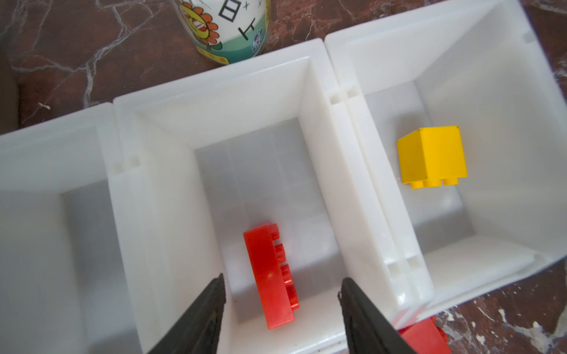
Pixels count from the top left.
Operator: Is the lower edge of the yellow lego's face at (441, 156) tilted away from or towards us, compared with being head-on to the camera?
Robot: towards
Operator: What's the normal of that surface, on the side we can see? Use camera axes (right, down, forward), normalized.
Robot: [0.01, -0.12, -0.99]
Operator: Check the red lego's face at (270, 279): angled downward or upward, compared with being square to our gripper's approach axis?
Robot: up
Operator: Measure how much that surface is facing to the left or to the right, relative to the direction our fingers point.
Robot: right by 1 degree
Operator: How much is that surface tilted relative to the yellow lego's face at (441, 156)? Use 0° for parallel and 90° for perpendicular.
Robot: 1 degree
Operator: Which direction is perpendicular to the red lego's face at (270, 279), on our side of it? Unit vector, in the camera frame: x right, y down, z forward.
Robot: [0.03, -0.12, -0.99]
